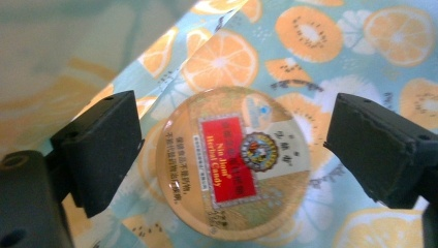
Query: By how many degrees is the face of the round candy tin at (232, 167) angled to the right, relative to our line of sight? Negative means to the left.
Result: 9
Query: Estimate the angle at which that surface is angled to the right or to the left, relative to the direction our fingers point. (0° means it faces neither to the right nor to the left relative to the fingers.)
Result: right by 7 deg
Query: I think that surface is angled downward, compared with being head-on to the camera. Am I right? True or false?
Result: false
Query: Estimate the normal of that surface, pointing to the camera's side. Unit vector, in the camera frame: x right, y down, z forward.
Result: x=0.10, y=-0.33, z=-0.94
